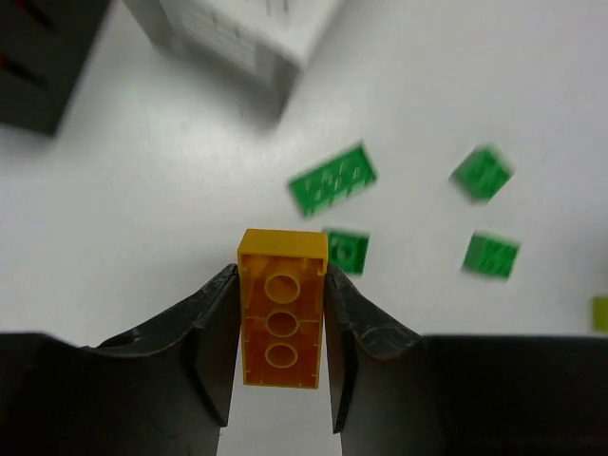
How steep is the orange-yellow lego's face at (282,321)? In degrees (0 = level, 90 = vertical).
16 degrees

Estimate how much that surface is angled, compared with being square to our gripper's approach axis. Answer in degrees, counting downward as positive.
-30

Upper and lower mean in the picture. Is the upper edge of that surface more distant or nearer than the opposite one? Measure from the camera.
nearer

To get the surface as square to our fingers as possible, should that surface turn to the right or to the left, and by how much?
turn it to the left by 1 degree

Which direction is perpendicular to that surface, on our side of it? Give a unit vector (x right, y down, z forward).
x=0.02, y=0.35, z=-0.94

